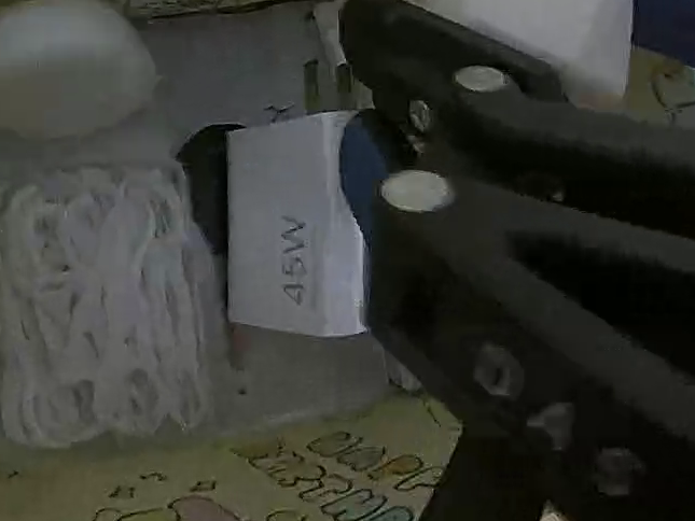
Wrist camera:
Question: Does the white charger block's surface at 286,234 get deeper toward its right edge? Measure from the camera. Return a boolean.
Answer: False

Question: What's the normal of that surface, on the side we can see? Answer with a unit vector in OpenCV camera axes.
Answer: [-0.68, 0.13, -0.72]

